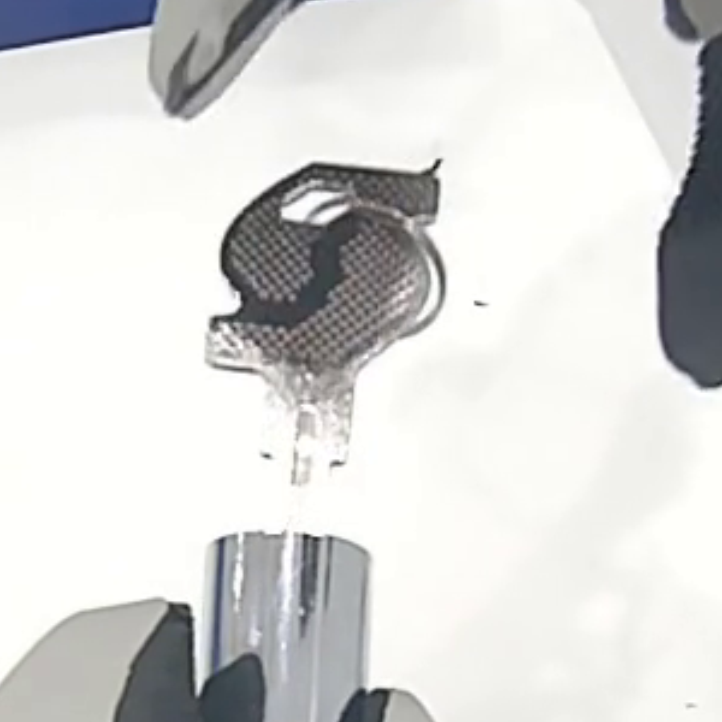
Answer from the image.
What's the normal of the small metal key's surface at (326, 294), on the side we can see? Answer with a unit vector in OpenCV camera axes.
[0.03, -0.34, -0.94]

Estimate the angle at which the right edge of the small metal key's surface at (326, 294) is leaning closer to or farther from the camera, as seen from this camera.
0°.

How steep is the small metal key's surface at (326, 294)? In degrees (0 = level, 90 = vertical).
24°.

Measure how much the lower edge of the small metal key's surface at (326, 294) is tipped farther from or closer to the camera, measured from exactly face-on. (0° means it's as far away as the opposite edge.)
23° closer.

